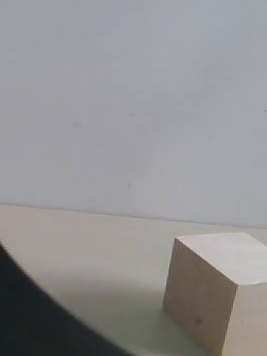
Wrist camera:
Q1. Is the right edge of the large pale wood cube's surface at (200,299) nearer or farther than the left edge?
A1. Nearer

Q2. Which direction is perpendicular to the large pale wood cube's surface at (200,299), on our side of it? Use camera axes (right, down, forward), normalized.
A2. x=-0.82, y=0.06, z=-0.57

